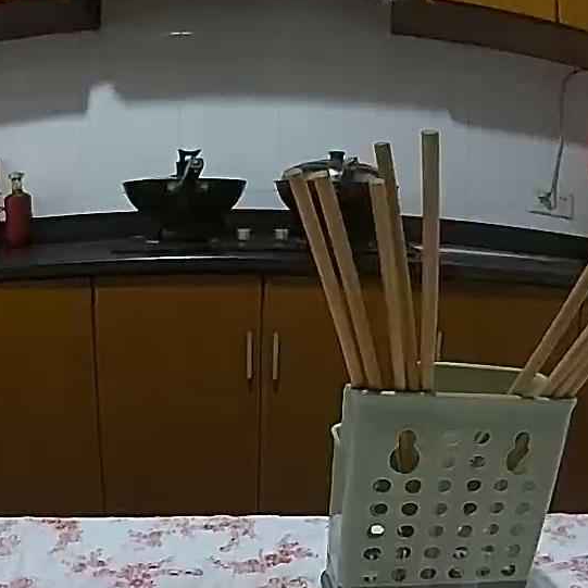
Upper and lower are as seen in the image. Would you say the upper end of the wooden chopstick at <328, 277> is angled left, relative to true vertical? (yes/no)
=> Yes.
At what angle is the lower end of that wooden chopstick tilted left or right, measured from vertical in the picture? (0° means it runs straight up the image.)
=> Right by 17°.
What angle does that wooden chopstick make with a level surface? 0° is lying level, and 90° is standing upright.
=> 60°.
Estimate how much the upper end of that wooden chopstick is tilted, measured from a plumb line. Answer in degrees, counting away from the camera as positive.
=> -26
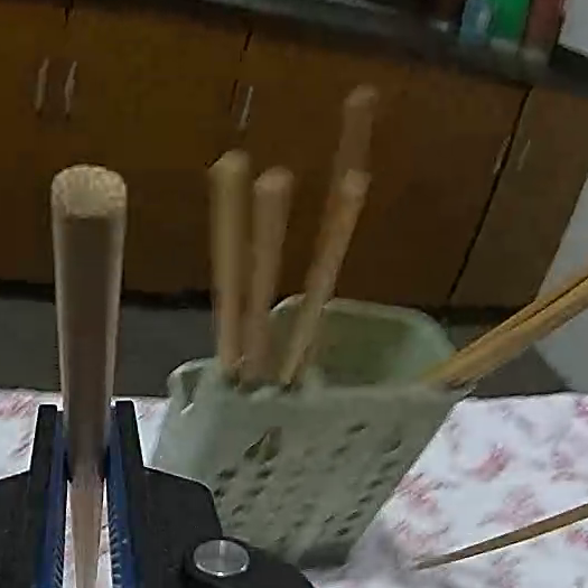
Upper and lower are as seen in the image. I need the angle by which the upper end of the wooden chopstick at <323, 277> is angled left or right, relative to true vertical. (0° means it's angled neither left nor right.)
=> Left by 2°.
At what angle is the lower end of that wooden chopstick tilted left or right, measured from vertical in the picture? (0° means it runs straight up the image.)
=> Left by 18°.
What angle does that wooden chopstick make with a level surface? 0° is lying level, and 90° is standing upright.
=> 66°.
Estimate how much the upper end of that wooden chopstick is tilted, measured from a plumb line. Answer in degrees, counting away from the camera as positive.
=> -24
